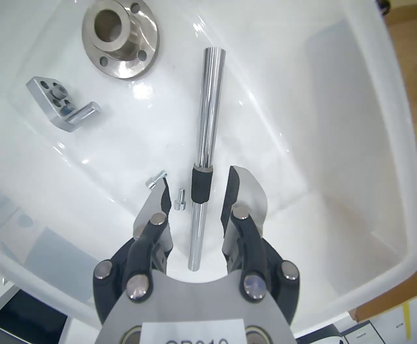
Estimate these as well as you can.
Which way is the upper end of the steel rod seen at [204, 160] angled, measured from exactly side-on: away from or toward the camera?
Toward.
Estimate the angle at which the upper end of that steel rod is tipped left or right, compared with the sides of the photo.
Right by 6 deg.
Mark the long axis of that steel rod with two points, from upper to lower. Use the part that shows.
[215, 47] and [193, 271]
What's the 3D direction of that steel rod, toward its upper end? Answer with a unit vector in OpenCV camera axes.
(0.10, -0.92, -0.39)
